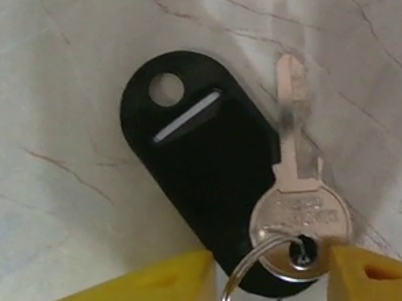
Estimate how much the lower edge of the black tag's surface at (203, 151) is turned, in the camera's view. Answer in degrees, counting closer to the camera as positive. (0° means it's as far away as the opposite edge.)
-1
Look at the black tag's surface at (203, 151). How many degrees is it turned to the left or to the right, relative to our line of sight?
3 deg left.
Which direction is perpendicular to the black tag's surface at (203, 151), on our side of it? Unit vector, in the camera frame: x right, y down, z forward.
(-0.05, 0.01, -1.00)
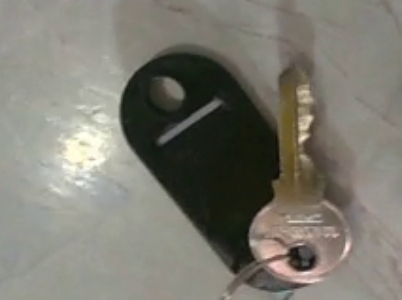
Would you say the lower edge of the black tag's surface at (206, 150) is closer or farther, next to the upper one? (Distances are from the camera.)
Farther.
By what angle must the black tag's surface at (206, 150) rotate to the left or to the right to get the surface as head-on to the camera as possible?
Turn it 16 deg right.
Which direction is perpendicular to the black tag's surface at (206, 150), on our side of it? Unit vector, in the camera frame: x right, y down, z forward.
(-0.26, 0.34, -0.90)
